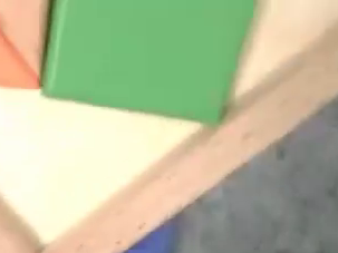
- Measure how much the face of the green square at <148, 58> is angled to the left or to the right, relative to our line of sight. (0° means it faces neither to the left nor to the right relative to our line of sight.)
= to the right by 12 degrees
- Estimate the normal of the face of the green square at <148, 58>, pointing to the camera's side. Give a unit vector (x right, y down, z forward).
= (0.24, 0.20, -0.95)
